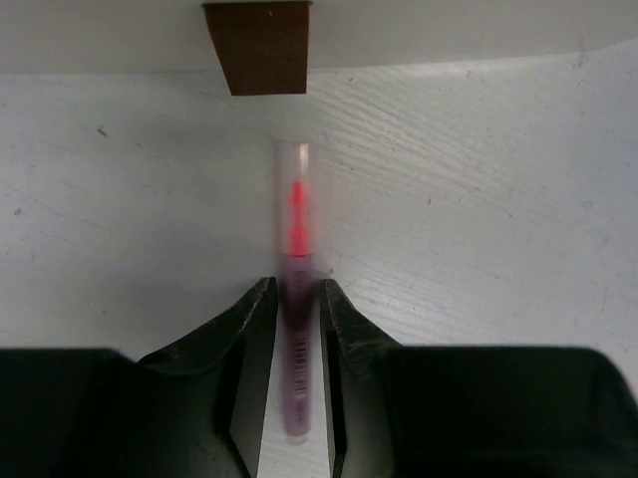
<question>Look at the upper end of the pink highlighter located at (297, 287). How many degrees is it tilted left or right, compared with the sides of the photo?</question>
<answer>Left by 1 deg.</answer>
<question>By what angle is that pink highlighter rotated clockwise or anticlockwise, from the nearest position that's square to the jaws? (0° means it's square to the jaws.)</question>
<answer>0 deg.</answer>
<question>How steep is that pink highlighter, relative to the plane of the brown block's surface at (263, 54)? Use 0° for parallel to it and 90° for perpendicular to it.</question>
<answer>72 deg.</answer>
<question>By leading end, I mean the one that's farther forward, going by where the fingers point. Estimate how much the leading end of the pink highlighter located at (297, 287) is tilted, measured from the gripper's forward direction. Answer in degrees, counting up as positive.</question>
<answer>51</answer>
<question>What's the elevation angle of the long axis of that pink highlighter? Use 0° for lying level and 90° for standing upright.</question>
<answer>1 deg.</answer>
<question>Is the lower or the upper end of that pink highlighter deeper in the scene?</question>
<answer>The lower end.</answer>
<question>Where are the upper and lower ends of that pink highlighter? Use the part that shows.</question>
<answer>(296, 143) and (298, 443)</answer>
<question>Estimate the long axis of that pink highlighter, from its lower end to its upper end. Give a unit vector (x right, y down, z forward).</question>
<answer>(0.00, -0.98, -0.20)</answer>
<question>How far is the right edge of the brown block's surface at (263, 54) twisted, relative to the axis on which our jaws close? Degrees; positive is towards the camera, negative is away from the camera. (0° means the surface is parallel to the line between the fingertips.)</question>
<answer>-2</answer>
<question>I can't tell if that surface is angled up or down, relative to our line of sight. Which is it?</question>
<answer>Down.</answer>
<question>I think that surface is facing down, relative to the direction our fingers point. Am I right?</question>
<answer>Yes.</answer>
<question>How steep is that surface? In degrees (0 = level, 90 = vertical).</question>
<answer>70 deg.</answer>
